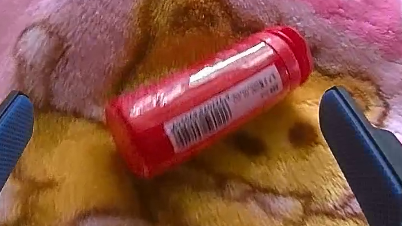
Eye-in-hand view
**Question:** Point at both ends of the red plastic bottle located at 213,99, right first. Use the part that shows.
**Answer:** 307,45 and 116,146

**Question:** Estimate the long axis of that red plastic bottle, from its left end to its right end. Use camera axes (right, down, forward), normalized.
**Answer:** x=0.81, y=-0.43, z=0.40

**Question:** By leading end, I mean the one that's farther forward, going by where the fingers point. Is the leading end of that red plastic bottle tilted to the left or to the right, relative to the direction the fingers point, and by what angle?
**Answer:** 59° right.

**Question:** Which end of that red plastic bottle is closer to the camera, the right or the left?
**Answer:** Left.

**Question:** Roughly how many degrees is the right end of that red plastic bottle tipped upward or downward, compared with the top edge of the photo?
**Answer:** 28° up.

